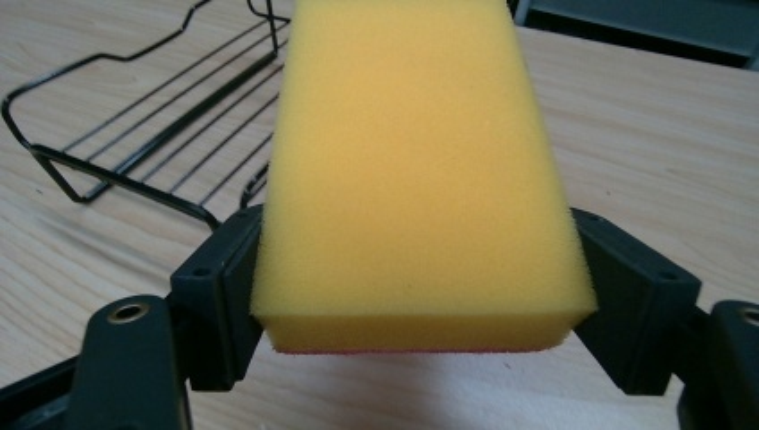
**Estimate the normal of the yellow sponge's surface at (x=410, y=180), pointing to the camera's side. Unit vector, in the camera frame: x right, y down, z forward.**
(0.03, -0.46, -0.89)

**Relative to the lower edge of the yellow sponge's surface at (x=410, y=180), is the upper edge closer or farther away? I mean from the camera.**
Farther away

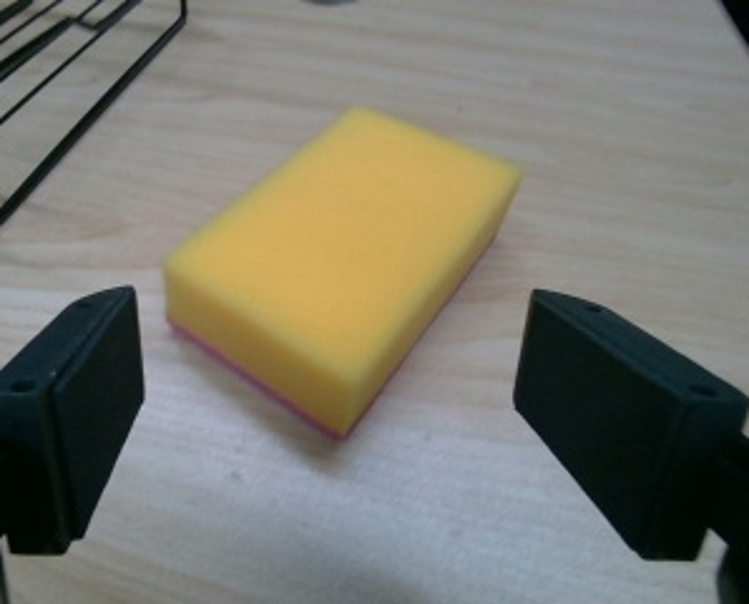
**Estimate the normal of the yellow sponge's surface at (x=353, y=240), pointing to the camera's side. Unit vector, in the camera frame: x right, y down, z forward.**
(0.15, -0.62, -0.77)

